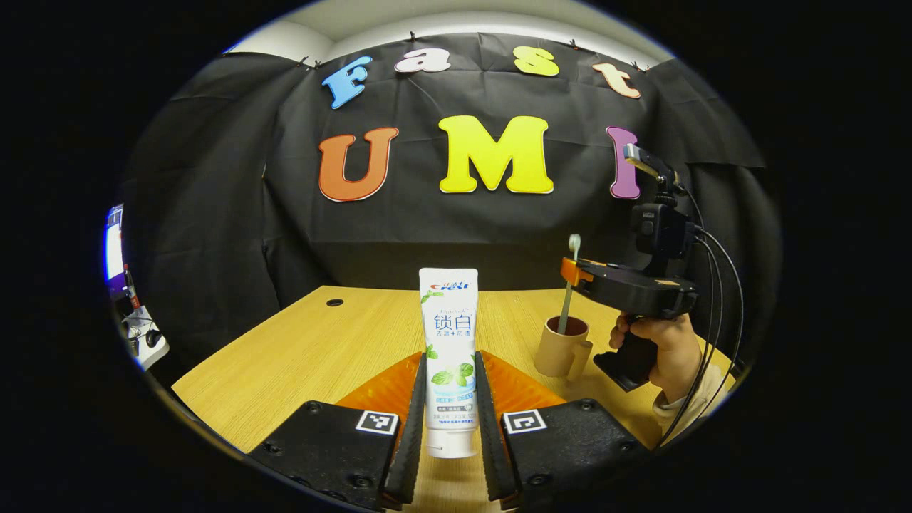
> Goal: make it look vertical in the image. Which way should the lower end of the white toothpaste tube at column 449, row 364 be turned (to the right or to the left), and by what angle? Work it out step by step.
Ends: lower column 451, row 457; upper column 447, row 268
Result: Turn it 1 degree left.
